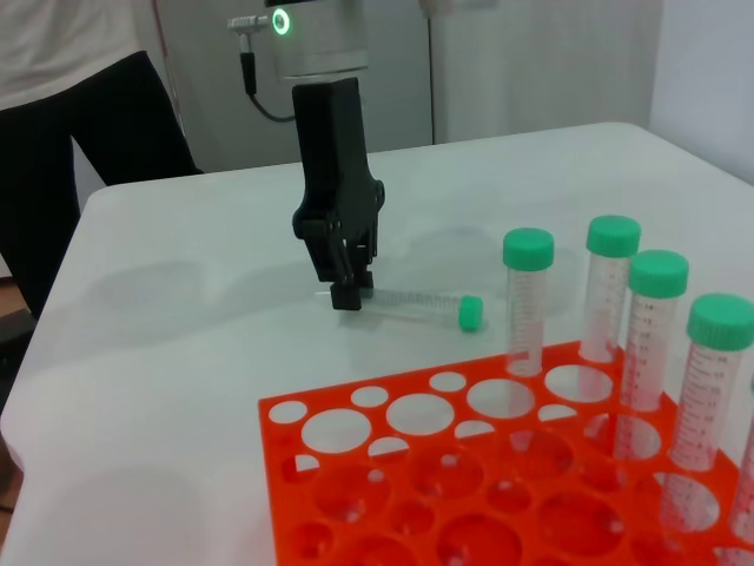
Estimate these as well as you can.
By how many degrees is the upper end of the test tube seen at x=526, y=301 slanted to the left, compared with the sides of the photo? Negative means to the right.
-2
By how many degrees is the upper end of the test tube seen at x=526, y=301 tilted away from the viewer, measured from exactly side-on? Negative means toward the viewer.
-39
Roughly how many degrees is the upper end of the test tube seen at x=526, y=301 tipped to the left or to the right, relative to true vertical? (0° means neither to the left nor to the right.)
left by 2°
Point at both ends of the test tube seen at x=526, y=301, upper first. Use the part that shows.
x=529, y=228 and x=524, y=375
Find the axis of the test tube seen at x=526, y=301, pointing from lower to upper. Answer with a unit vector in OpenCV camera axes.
x=-0.10, y=-0.80, z=-0.59
